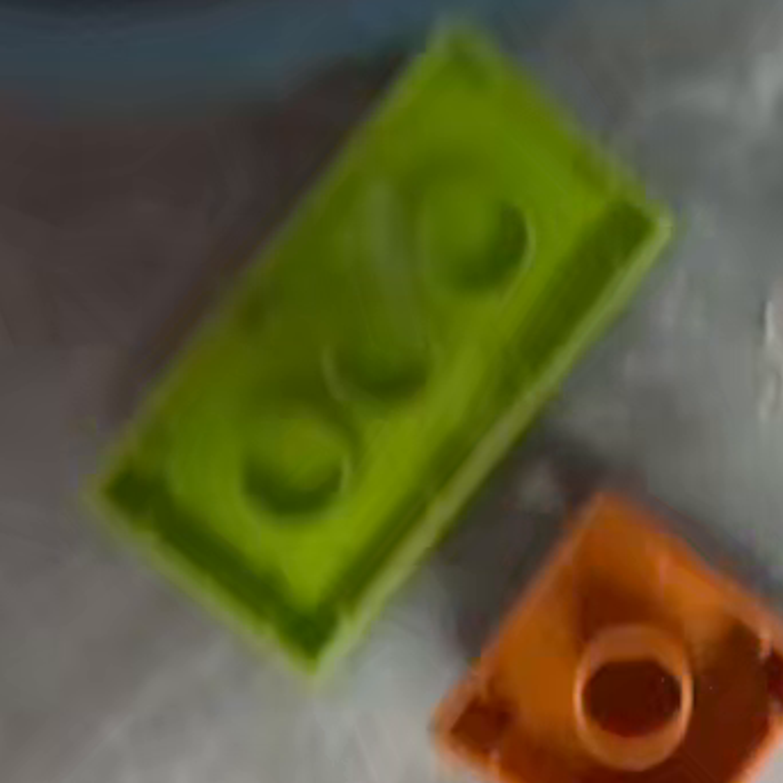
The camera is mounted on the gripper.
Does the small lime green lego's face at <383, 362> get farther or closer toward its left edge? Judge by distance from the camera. Farther.
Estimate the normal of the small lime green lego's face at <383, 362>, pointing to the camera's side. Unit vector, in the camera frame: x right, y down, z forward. x=-0.15, y=0.08, z=-0.99
